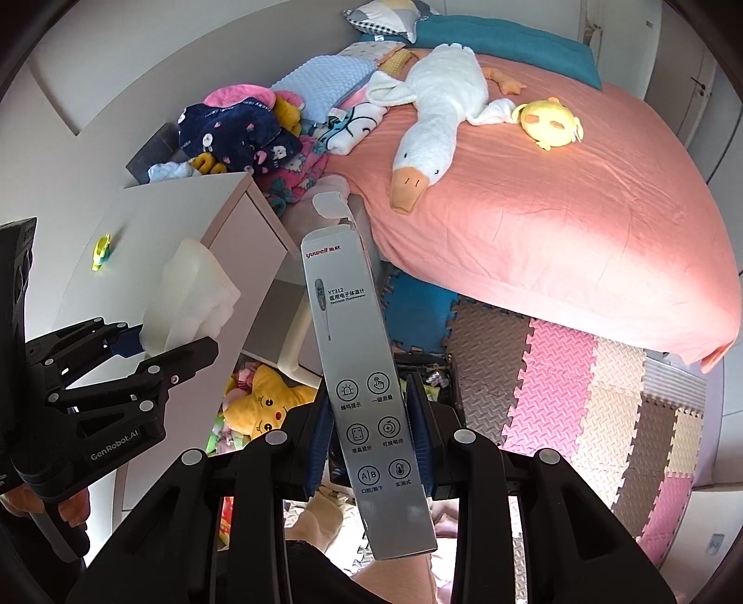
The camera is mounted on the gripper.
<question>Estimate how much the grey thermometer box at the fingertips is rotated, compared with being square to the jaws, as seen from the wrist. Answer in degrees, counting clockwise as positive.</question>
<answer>-15</answer>
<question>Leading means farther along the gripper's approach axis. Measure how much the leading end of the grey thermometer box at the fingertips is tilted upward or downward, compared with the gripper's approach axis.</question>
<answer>Upward by 59 degrees</answer>
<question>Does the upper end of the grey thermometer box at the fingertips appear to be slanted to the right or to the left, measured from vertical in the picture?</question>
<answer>To the left</answer>
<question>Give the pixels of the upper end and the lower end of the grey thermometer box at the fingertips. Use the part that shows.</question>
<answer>(328, 227) and (405, 558)</answer>
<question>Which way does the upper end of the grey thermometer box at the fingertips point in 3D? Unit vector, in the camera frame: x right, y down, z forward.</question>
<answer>(-0.22, -0.92, 0.31)</answer>
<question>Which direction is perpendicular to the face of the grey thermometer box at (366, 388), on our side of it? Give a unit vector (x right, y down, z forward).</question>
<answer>(-0.04, -0.31, -0.95)</answer>
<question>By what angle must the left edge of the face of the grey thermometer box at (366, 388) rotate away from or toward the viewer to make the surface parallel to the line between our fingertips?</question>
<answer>Turn it toward the viewer by 2 degrees</answer>
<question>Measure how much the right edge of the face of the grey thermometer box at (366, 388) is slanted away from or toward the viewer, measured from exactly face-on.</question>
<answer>Toward the viewer by 3 degrees</answer>
